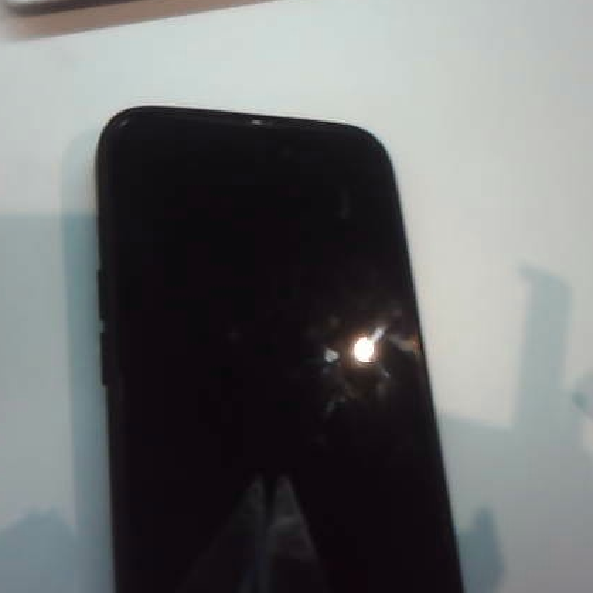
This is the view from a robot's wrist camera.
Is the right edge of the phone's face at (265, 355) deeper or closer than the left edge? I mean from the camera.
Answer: deeper
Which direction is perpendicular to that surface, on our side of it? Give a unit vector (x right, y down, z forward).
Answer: (0.40, -0.20, -0.90)
